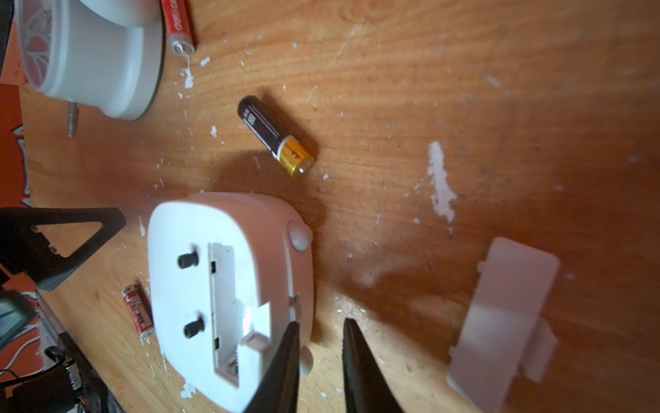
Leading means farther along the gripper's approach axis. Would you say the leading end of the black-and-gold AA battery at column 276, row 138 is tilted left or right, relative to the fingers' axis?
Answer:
left
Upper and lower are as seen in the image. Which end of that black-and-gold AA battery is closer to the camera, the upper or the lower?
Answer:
lower
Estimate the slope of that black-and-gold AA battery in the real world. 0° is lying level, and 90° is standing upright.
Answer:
1°
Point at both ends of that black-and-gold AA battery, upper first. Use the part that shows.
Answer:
column 242, row 98 and column 306, row 173
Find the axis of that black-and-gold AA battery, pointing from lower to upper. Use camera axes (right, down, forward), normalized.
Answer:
[-0.65, -0.71, 0.26]
